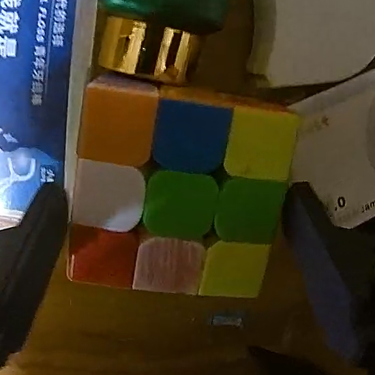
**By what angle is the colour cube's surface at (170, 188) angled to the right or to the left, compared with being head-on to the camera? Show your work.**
Normal (right, down, forward): [0.08, 0.32, -0.94]
Result: 3° right

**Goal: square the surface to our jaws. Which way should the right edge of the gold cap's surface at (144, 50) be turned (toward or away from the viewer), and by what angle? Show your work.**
Normal (right, down, forward): [0.19, 0.42, -0.89]
Line between the fingertips: [1.00, 0.00, 0.05]
Result: Turn it 8° toward the viewer

